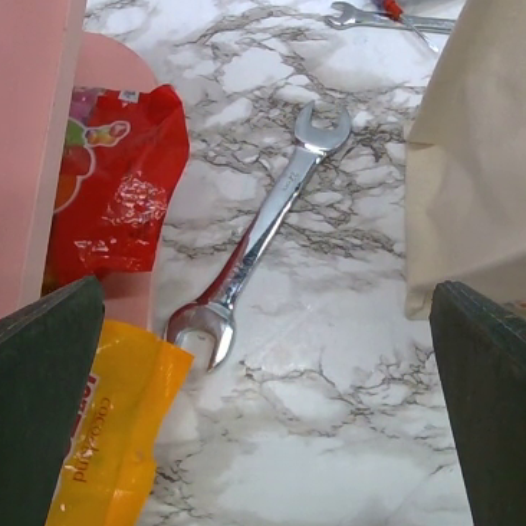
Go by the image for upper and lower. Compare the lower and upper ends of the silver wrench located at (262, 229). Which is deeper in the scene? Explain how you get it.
Ends: upper (336, 104); lower (188, 356)
Axis, lower to upper (right, down, forward): (0.49, -0.85, 0.20)
Result: upper
